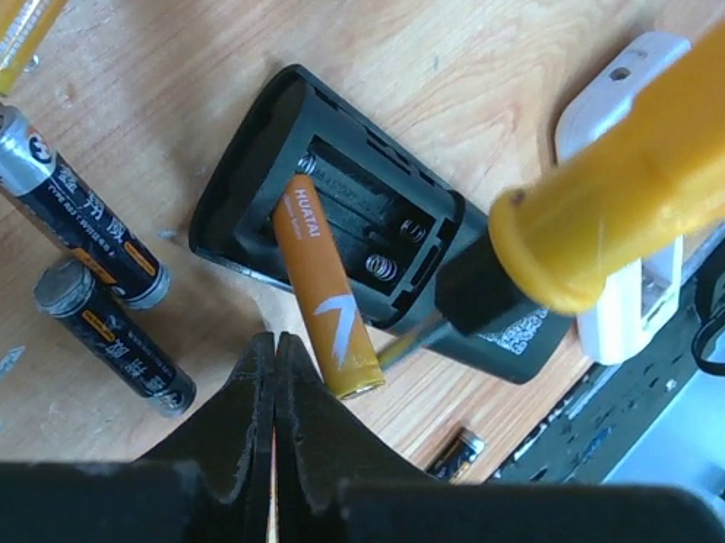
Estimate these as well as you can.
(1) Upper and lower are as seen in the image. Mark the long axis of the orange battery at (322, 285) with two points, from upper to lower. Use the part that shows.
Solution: (286, 178) and (359, 394)
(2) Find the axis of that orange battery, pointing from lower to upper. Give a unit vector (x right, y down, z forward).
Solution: x=-0.33, y=-0.92, z=0.21
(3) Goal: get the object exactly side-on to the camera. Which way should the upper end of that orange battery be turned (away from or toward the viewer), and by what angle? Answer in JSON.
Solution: {"turn": "toward", "degrees": 12}
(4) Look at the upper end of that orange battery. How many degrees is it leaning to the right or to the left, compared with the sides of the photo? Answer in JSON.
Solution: {"direction": "left", "degrees": 19}
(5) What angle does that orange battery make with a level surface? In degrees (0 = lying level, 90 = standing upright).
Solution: 47°
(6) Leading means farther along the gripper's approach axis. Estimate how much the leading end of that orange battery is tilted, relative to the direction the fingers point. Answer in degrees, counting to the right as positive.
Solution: -19
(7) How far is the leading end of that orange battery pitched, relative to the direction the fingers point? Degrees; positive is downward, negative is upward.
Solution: -23
